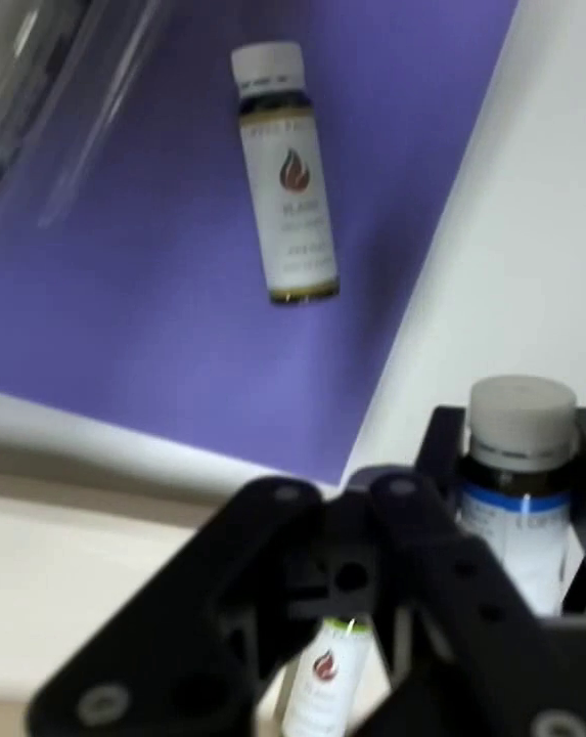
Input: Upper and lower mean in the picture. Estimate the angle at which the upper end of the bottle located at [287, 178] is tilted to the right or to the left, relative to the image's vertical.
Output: 10 degrees to the left
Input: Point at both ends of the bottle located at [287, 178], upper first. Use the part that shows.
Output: [263, 43] and [308, 301]
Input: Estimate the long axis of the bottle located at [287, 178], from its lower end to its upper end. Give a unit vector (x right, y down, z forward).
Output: [-0.18, -0.97, -0.16]
